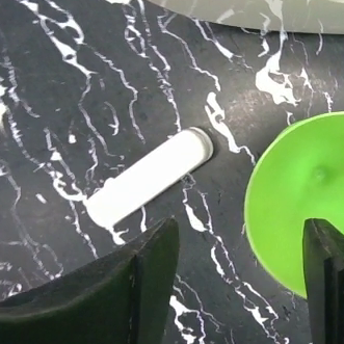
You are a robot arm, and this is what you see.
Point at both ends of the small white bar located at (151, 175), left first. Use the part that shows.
(93, 219) and (206, 134)
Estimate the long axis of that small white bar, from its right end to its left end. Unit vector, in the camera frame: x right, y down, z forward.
x=-0.76, y=0.58, z=0.29
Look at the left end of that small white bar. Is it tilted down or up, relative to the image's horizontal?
down
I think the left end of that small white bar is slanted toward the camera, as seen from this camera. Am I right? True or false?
false
